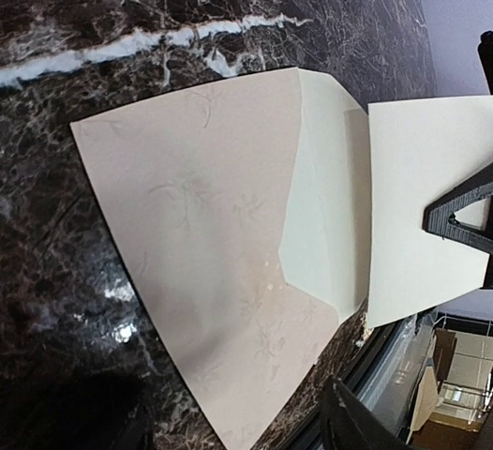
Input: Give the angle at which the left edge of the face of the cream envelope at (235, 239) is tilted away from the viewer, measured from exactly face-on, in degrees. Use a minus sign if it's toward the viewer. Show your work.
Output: Normal (right, down, forward): x=0.75, y=0.07, z=-0.66
Result: -47
